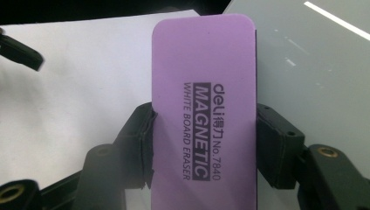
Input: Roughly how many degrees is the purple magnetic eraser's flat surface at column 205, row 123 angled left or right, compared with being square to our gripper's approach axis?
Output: left by 9°
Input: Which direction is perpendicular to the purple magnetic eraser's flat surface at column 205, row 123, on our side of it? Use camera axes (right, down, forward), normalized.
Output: x=-0.14, y=0.00, z=-0.99
